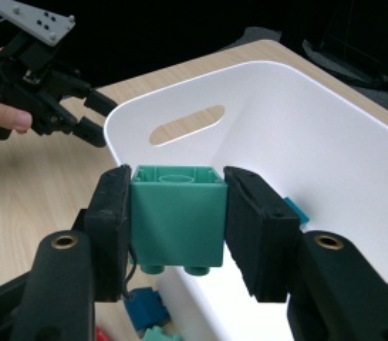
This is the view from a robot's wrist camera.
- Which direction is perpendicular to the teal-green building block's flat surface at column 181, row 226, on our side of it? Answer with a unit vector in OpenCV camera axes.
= [0.09, 0.22, -0.97]
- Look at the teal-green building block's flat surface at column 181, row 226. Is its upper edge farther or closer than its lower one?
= closer
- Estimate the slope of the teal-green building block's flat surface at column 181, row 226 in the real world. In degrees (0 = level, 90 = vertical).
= 53 degrees
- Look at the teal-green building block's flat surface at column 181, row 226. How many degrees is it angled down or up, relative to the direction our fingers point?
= 6 degrees up
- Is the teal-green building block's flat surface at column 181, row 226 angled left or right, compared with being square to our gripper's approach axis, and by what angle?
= 3 degrees left
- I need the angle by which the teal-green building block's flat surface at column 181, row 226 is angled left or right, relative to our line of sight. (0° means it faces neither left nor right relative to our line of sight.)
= 3 degrees right
